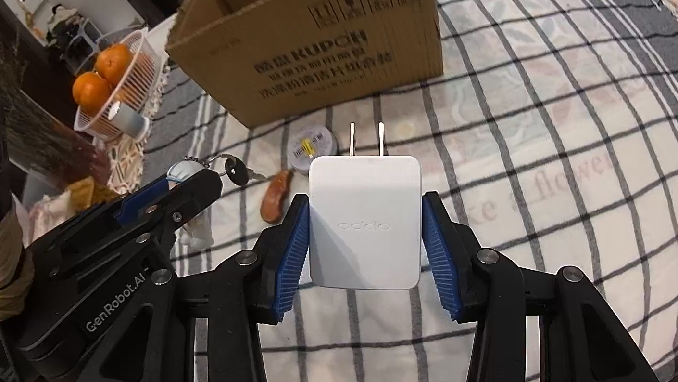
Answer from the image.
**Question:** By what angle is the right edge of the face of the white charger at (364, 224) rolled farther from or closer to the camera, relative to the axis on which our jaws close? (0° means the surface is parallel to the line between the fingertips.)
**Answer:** 6° closer

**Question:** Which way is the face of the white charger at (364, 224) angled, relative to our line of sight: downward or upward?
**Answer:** down

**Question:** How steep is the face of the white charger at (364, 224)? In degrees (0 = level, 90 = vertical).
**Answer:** 25°

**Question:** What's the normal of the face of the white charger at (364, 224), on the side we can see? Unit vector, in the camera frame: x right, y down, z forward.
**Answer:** (-0.18, 0.09, -0.98)

